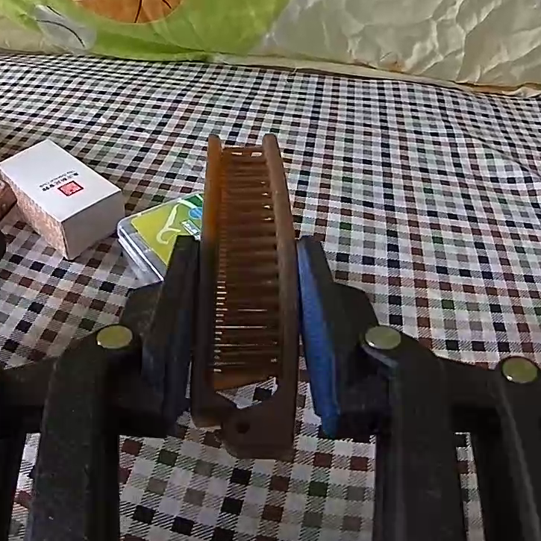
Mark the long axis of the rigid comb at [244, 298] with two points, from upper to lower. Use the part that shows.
[246, 134] and [242, 459]

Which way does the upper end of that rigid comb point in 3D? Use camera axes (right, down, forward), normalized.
[-0.02, -0.86, 0.51]

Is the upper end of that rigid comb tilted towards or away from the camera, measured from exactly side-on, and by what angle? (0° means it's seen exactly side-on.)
32 deg away

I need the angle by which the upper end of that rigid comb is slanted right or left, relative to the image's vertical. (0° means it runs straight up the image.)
1 deg right

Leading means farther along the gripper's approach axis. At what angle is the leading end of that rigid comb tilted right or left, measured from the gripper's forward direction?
1 deg right

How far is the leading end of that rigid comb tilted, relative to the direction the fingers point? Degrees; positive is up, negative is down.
27

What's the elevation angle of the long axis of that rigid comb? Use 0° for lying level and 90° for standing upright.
11 deg

